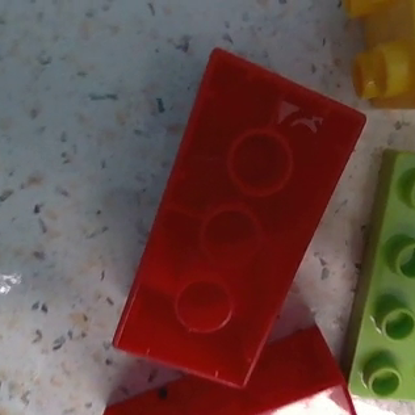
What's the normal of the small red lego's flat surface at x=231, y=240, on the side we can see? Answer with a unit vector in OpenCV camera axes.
(0.01, 0.18, -0.98)

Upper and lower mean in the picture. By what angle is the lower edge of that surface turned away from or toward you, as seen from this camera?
14° away from me

